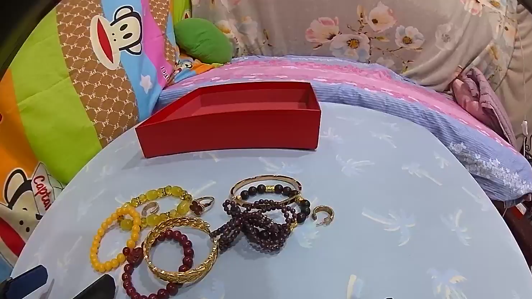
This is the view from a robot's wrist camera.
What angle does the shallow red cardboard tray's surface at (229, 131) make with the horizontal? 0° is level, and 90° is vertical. 89°
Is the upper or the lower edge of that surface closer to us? upper
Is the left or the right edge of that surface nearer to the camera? right
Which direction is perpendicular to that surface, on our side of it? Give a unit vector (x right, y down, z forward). x=-0.09, y=0.47, z=-0.88
